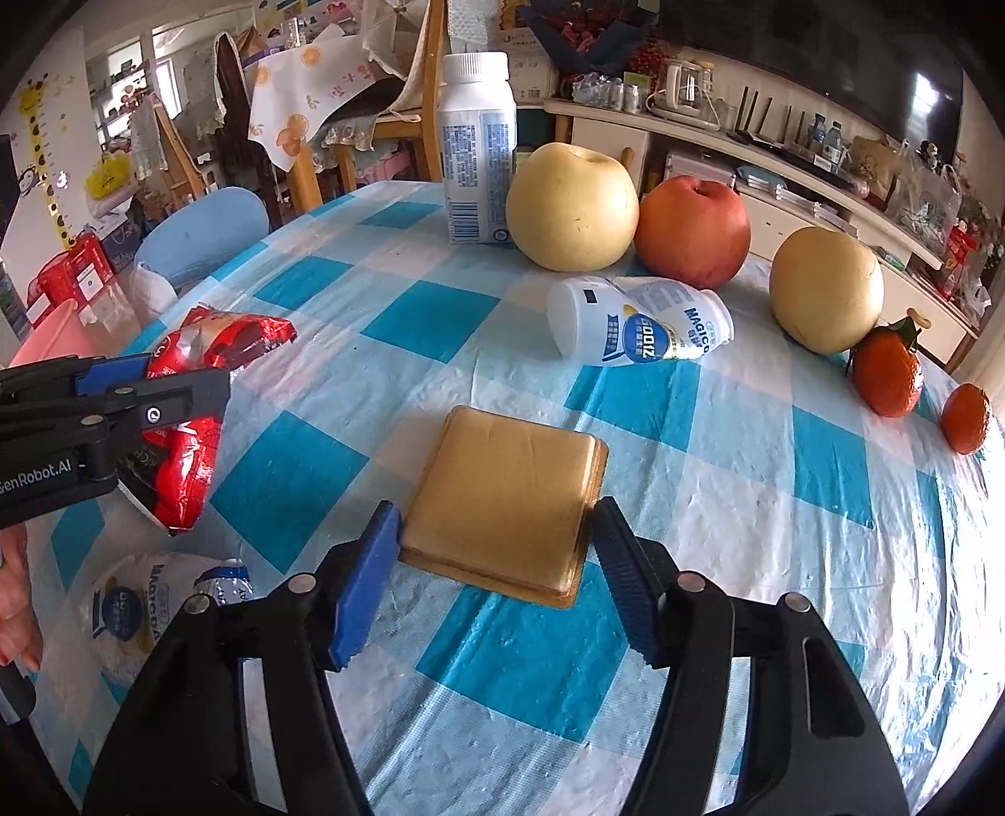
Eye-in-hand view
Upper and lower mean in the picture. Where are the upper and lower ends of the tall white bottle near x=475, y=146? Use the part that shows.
x=477, y=52 and x=475, y=243

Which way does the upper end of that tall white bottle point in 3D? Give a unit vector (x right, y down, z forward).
(0.04, -0.67, -0.74)

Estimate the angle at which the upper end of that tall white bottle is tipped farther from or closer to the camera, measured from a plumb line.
3 degrees farther from the camera.

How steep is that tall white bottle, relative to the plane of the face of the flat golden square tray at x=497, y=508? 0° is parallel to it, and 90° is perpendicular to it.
81 degrees.

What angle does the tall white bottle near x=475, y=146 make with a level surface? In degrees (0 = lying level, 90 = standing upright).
86 degrees.

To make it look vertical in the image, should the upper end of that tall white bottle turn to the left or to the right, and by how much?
Turn it 1 degree to the left.

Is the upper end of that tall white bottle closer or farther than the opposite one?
Closer.

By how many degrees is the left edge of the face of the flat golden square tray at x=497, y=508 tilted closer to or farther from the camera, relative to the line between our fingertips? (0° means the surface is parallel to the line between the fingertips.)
4 degrees farther from the camera.

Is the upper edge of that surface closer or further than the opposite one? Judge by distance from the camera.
Further.

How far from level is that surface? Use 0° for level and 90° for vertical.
5 degrees.

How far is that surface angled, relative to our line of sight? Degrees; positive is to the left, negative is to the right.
4

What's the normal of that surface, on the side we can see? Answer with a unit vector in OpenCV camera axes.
(-0.06, -0.57, -0.82)

